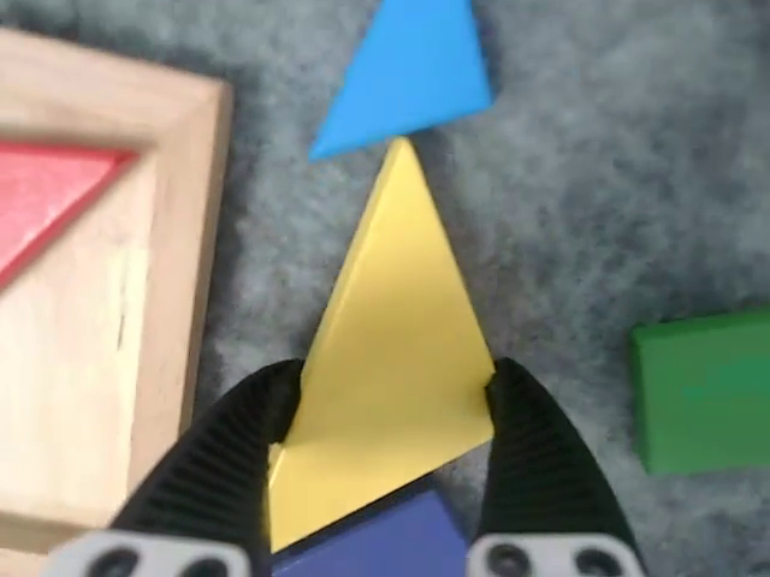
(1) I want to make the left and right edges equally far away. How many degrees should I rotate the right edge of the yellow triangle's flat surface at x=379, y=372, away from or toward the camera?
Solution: Turn it 7 degrees toward the camera
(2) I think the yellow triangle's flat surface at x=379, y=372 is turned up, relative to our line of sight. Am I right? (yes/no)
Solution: No
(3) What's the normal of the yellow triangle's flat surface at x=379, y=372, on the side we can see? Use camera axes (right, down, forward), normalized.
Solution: x=0.11, y=0.33, z=-0.94
